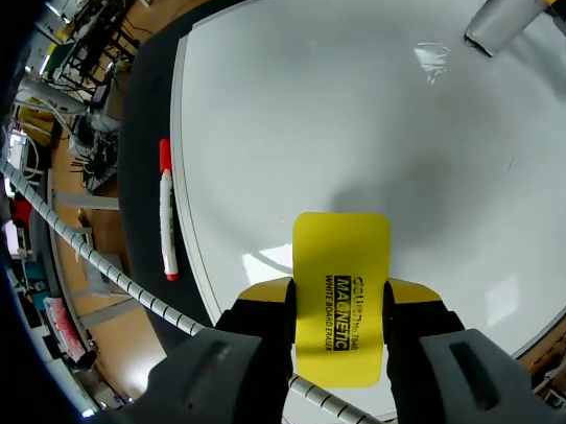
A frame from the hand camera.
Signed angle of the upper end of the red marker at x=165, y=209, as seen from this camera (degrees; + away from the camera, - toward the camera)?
3
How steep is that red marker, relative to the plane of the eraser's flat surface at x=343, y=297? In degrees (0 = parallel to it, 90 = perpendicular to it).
7°
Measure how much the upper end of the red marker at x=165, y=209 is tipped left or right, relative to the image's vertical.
Left by 2°
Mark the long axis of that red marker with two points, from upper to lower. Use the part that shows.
x=168, y=138 and x=173, y=280
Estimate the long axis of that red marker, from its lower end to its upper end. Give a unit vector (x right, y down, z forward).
[-0.07, -1.00, 0.02]
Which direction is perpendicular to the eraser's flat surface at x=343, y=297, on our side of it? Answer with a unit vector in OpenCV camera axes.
[-0.21, -0.13, -0.97]
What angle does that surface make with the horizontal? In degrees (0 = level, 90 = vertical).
9°
